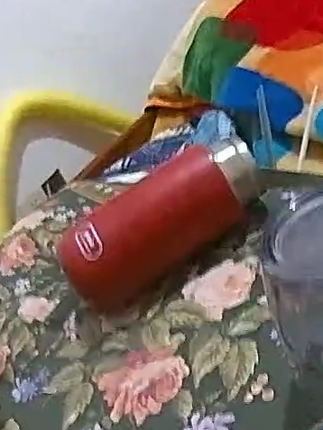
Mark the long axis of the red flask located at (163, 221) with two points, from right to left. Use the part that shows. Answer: (255, 159) and (76, 291)
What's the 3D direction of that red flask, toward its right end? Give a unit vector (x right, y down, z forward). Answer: x=0.82, y=-0.58, z=0.02
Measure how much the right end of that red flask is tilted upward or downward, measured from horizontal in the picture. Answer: 37 deg up
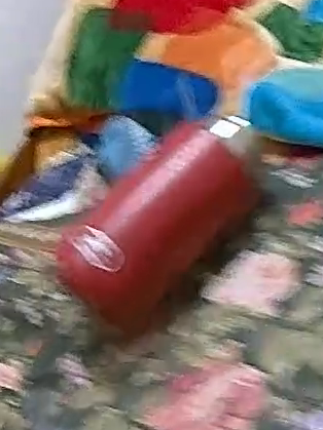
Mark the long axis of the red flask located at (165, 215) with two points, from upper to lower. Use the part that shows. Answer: (254, 130) and (83, 306)
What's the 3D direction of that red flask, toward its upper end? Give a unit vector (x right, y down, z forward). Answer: x=0.70, y=-0.65, z=0.28
